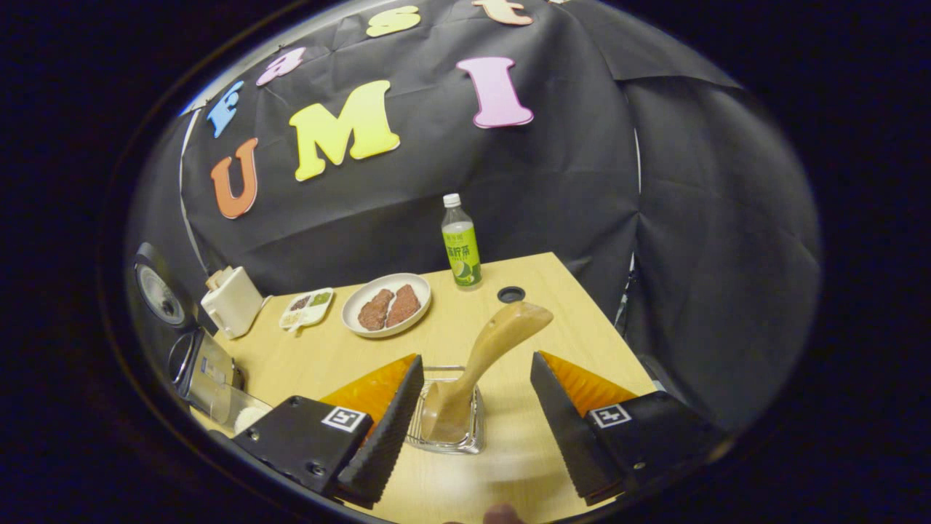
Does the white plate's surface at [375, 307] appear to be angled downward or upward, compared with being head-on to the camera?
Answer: Up.
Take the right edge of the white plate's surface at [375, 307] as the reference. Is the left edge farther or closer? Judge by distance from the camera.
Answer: Farther.
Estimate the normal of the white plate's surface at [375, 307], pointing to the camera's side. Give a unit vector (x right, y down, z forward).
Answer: (-0.21, -0.84, -0.50)
